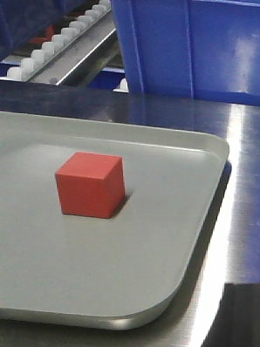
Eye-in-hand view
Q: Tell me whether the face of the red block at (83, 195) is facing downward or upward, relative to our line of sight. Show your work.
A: Normal (right, down, forward): x=-0.31, y=0.51, z=-0.80
Result: down
